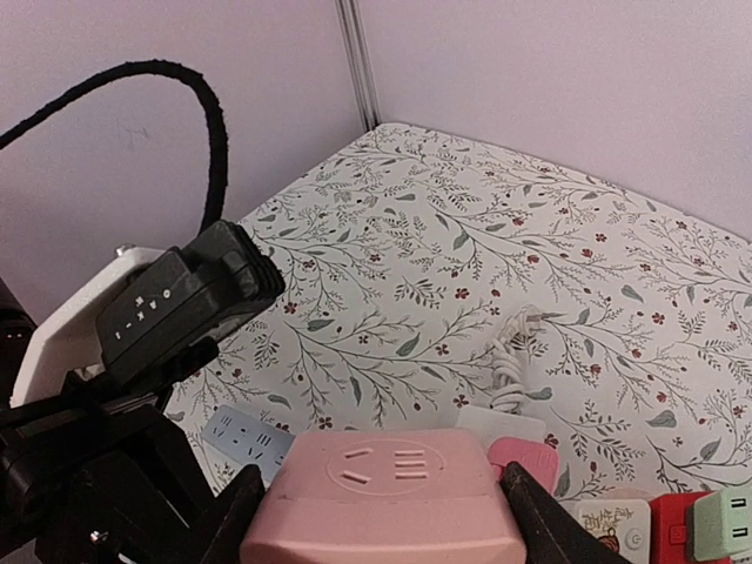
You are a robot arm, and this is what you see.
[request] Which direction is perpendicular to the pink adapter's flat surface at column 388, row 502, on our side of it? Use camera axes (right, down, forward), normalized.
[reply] (-0.03, -1.00, -0.05)
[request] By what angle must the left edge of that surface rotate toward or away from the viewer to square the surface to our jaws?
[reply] 0 degrees
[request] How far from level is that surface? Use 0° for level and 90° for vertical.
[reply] 44 degrees
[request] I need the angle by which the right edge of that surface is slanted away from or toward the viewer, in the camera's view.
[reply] toward by 2 degrees
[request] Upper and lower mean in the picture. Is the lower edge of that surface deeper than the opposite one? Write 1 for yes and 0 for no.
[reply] 0
